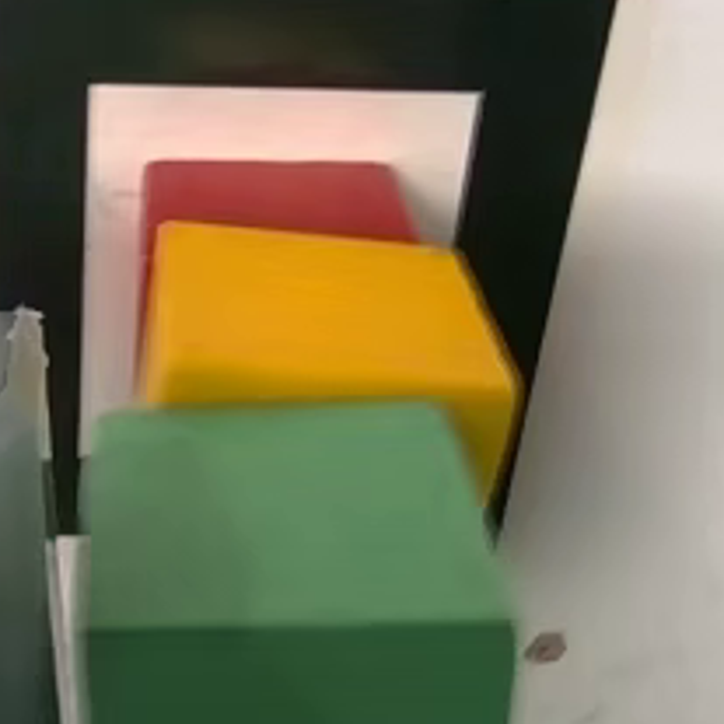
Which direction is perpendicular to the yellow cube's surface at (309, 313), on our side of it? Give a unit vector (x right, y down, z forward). x=0.15, y=-0.86, z=-0.50
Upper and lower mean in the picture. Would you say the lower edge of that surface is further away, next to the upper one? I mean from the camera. Nope
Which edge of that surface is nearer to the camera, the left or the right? Left
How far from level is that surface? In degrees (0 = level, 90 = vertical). 87°
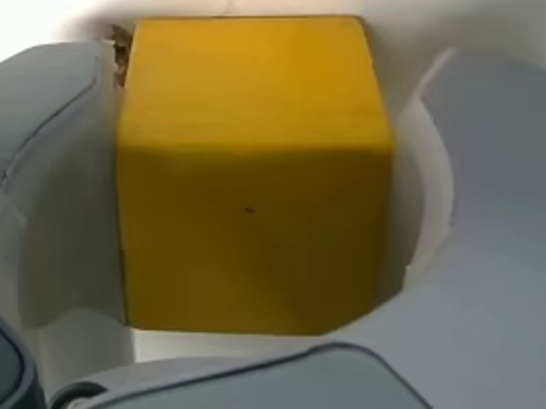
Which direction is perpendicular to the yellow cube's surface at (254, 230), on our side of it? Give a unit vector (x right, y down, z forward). x=0.03, y=0.52, z=-0.85
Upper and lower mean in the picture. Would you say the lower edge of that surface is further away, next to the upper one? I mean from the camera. Yep
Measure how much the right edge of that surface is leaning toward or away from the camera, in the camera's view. Away by 1°
